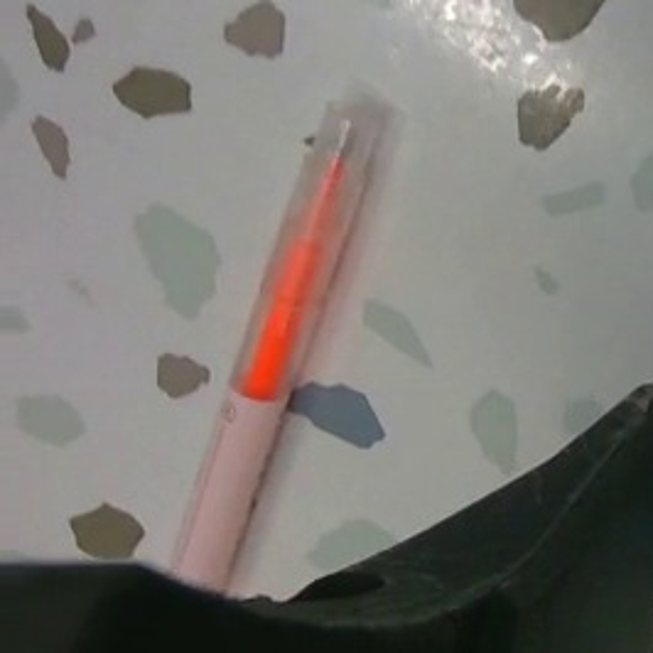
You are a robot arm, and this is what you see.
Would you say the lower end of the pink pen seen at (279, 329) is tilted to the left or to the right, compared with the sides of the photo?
To the left.
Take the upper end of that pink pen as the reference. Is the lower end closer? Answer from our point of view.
Nope.
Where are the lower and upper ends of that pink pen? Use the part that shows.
(189, 585) and (362, 95)
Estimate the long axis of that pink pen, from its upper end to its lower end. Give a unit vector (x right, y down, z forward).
(-0.28, 0.86, 0.43)
